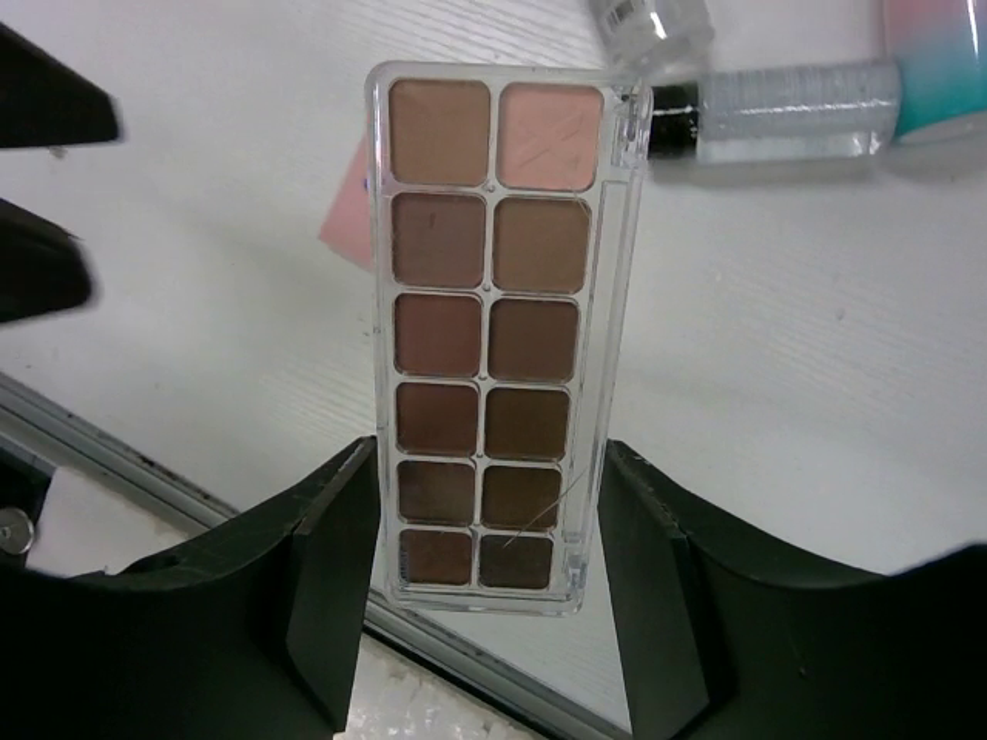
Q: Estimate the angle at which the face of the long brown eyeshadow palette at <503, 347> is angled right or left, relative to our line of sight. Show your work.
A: Normal (right, down, forward): x=-0.04, y=0.40, z=-0.92
Result: 2 degrees left.
